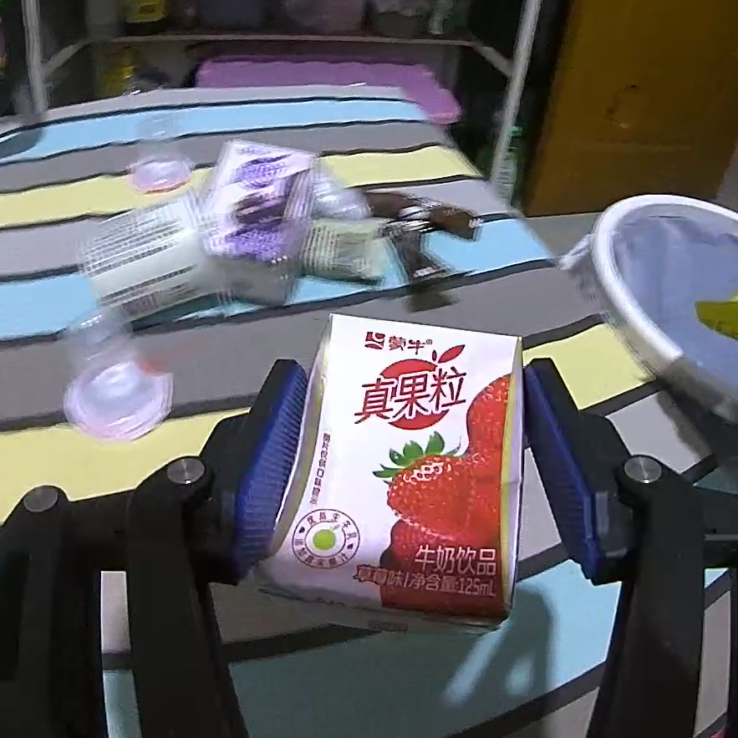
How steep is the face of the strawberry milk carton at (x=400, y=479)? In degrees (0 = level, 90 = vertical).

10°

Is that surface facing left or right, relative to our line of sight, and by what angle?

left by 2°

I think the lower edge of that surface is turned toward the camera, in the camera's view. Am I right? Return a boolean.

true

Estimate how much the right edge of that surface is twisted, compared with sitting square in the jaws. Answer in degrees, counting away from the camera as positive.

-1

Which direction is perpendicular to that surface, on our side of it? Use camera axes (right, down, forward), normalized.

[-0.08, -0.57, -0.82]

